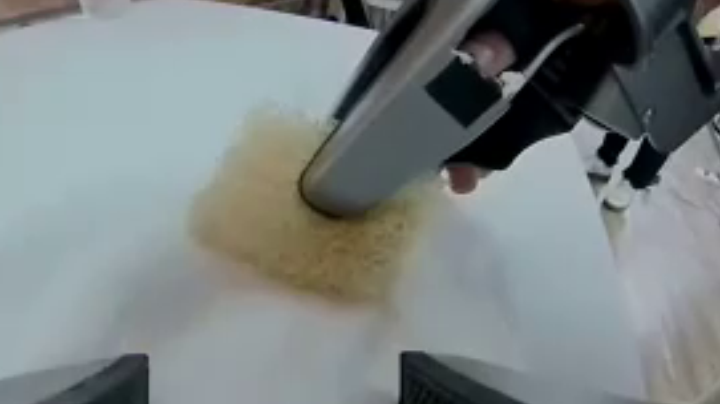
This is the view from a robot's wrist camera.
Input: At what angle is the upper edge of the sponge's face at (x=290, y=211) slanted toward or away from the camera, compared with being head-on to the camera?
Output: toward by 1 degree
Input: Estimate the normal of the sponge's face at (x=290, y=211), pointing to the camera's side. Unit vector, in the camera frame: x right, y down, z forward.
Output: [0.15, -0.01, -0.99]
